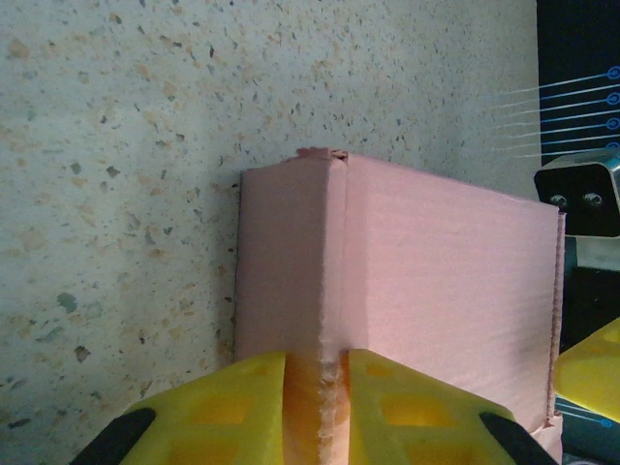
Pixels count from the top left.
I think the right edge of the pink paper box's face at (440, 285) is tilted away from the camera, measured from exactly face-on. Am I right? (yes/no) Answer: Yes.
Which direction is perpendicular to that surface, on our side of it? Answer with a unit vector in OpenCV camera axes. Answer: [0.64, 0.02, -0.77]
